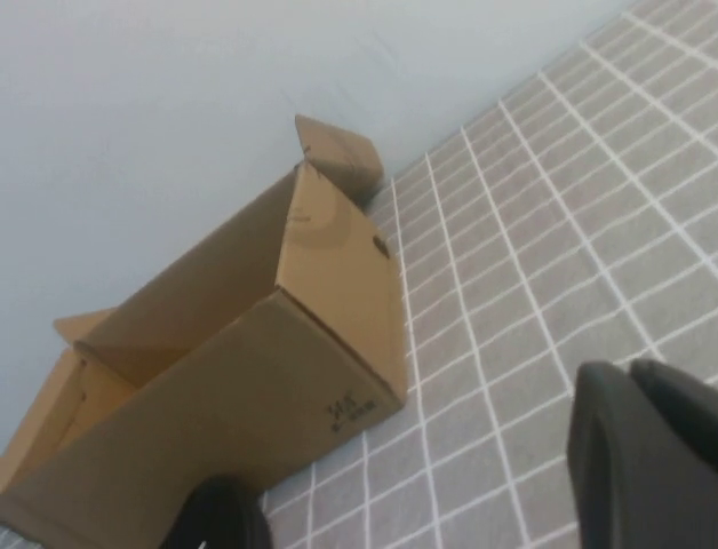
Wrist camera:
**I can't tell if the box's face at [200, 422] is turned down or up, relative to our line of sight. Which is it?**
down

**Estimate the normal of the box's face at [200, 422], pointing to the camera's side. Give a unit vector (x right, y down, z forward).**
x=0.01, y=0.57, z=-0.82

